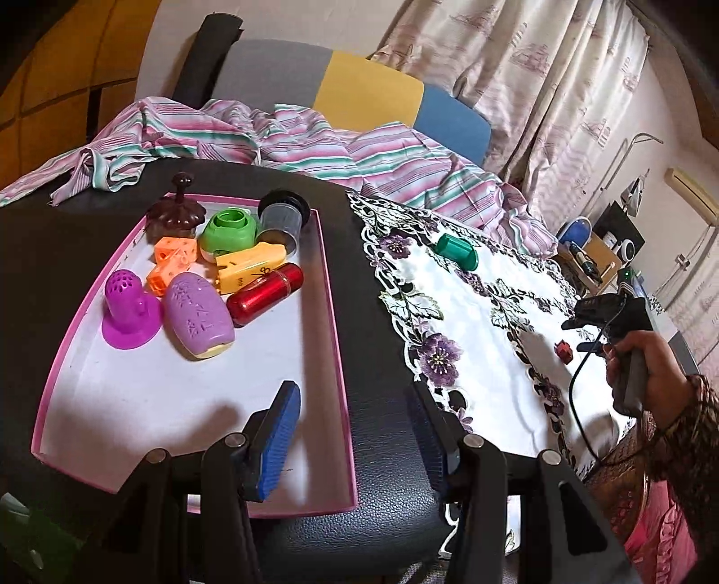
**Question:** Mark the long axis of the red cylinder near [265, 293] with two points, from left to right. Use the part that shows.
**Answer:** [229, 317] and [301, 269]

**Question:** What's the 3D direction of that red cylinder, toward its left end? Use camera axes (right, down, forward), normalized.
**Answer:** [-0.54, 0.48, -0.69]

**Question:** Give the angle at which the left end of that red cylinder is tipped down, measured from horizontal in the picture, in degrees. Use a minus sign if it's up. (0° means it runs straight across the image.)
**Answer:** 34

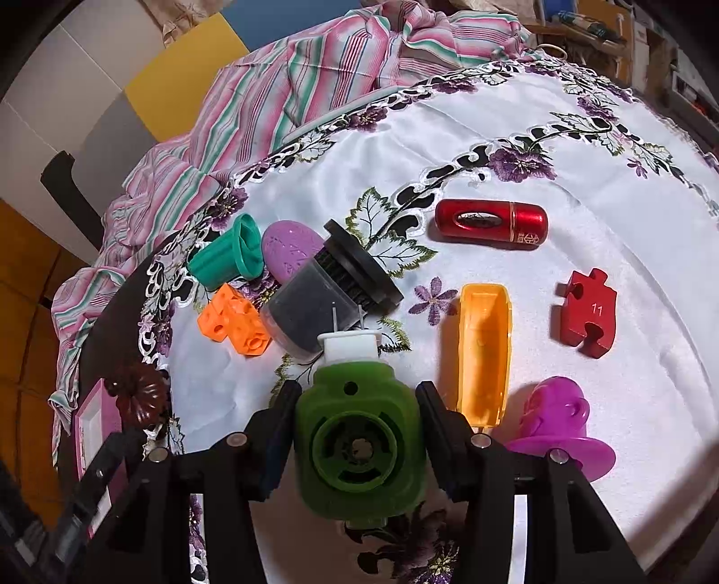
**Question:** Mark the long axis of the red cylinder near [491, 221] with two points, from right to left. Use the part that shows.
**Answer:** [547, 227] and [434, 218]

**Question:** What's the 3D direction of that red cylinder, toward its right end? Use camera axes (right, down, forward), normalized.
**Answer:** [0.88, 0.09, -0.47]

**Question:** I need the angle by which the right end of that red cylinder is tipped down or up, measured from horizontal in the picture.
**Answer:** down by 5 degrees

